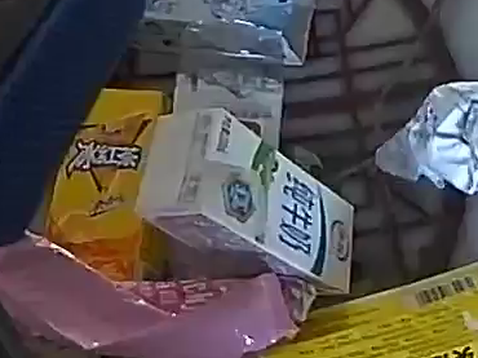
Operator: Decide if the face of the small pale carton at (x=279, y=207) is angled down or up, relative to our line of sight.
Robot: Up
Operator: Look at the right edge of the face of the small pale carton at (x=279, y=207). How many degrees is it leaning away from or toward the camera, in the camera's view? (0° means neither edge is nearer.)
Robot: 55° away
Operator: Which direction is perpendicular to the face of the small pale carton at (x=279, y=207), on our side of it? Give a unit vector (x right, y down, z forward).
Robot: [0.79, -0.15, -0.60]
